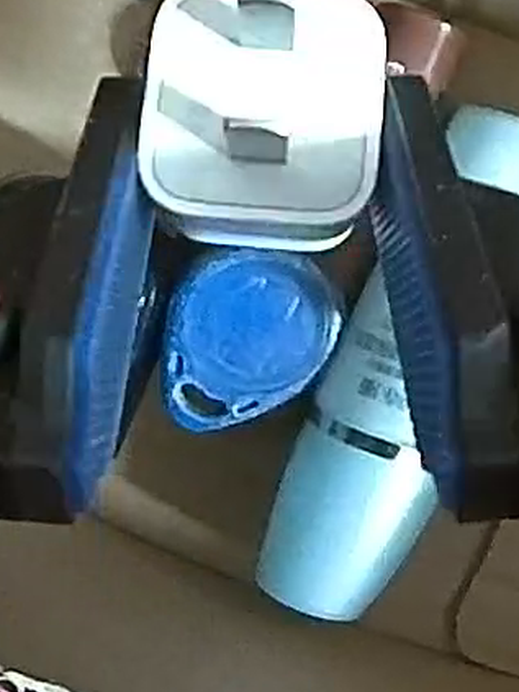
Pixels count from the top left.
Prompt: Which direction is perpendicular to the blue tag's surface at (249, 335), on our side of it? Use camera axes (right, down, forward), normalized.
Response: [0.06, 0.31, -0.95]

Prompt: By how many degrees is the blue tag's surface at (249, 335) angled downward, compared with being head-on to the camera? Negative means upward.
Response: 18

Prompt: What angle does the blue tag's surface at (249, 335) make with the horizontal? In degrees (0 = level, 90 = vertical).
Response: 16 degrees

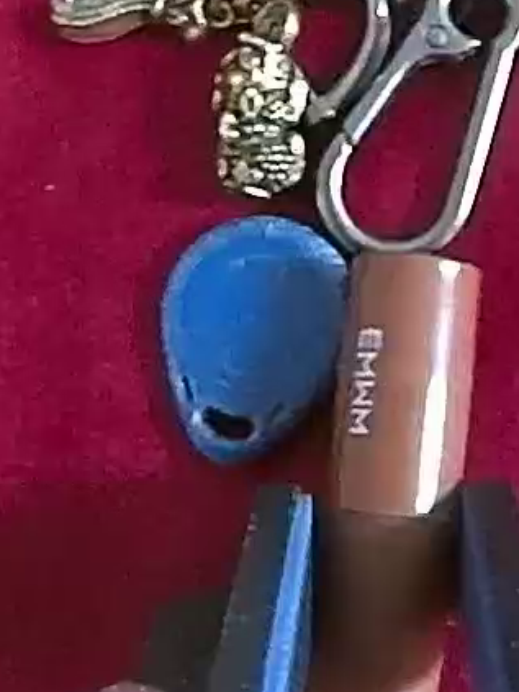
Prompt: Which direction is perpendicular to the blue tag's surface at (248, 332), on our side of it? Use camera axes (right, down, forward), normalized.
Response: [-0.22, -0.09, -0.97]

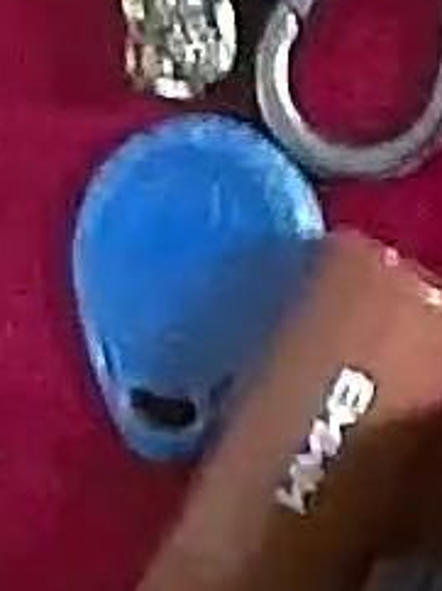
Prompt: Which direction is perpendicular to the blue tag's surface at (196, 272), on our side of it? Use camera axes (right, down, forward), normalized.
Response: [-0.39, 0.00, -0.92]

